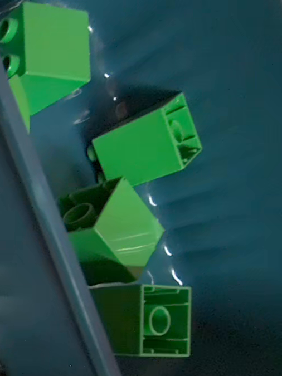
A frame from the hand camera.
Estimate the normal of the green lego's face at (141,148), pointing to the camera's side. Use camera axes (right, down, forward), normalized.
x=-0.10, y=0.31, z=-0.94

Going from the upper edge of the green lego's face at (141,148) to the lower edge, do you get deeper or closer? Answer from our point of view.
deeper

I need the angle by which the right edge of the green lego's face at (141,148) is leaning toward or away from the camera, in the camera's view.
6° toward

